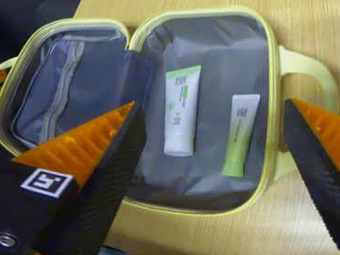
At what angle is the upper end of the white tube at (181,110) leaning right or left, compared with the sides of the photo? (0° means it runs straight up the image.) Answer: right by 3°
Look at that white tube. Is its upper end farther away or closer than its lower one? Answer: farther away
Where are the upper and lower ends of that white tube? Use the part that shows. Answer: (183,64) and (179,156)
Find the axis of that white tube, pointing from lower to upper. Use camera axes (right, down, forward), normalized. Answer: [0.06, -0.96, 0.27]
